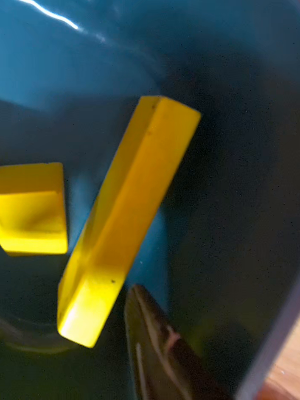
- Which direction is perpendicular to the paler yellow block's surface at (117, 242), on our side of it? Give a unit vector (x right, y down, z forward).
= (0.23, 0.30, -0.93)
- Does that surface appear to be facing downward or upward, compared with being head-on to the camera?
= downward
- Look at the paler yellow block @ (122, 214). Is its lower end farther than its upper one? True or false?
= true
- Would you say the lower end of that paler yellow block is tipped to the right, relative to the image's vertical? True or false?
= false
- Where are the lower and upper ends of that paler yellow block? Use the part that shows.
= (66, 338) and (172, 100)
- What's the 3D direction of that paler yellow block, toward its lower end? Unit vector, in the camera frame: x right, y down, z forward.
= (-0.44, 0.89, 0.16)
